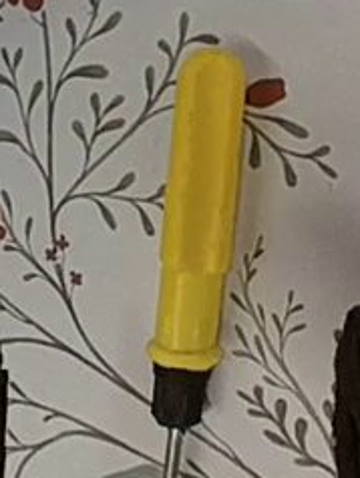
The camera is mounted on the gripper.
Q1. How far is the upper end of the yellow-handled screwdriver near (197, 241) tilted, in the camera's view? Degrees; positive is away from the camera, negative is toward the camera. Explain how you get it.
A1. Ends: upper (216, 48); lower (174, 434)
Axis, lower to upper (right, down, forward): [0.10, -0.97, -0.23]
Result: -14

